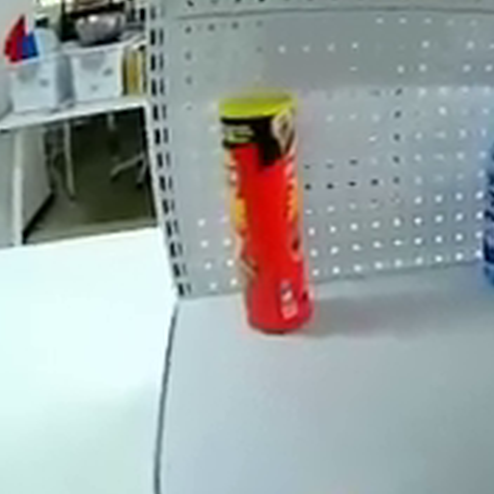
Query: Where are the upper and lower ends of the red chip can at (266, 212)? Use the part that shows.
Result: (258, 92) and (283, 332)
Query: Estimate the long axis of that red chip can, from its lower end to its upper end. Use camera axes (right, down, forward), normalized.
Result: [-0.14, -0.90, -0.41]
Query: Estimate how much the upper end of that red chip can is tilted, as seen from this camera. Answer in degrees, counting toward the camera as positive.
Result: 22
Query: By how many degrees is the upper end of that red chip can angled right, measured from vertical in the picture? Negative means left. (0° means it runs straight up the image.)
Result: -6
